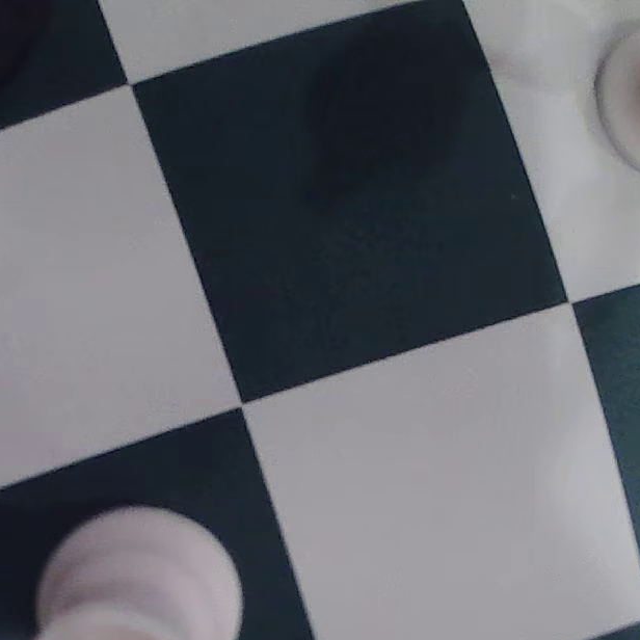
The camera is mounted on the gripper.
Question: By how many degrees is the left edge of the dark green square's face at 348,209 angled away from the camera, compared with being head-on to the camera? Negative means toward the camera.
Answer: -4

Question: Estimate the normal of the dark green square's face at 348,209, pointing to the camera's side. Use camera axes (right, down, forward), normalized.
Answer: (0.05, 0.03, -1.00)

